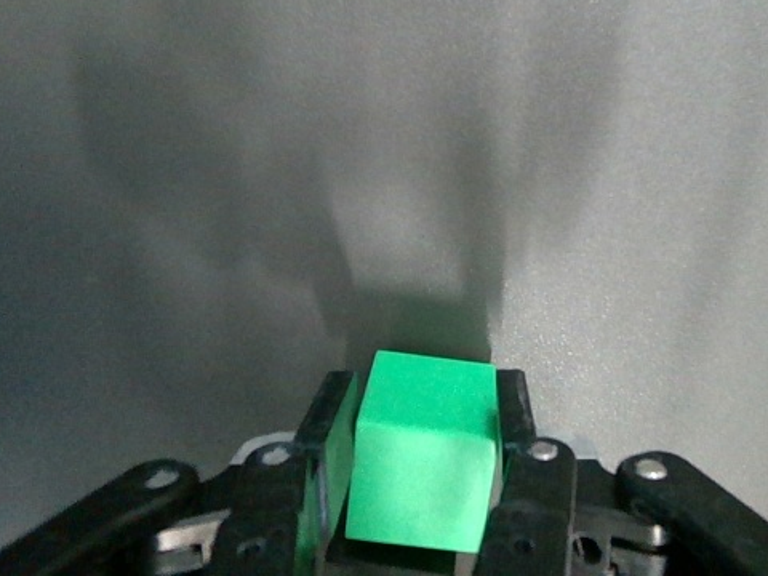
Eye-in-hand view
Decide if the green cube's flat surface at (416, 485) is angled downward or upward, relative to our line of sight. down
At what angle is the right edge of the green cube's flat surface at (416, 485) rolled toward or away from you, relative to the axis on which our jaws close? toward by 3°
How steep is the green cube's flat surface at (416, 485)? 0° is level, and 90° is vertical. 5°
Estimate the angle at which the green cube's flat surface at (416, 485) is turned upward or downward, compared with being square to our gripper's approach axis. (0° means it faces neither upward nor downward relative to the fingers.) down by 7°
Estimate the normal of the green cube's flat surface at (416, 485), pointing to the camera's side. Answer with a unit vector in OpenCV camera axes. [-0.18, 0.34, -0.92]
